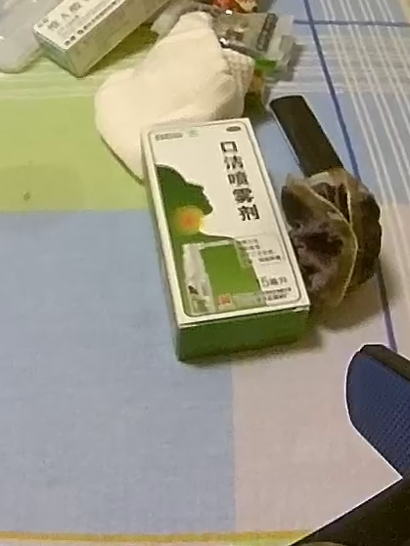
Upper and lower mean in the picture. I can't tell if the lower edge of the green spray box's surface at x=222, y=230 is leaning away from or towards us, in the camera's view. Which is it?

Towards us.

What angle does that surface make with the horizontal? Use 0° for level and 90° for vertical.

3°.

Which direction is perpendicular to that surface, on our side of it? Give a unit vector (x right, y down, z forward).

(0.03, -0.55, -0.83)

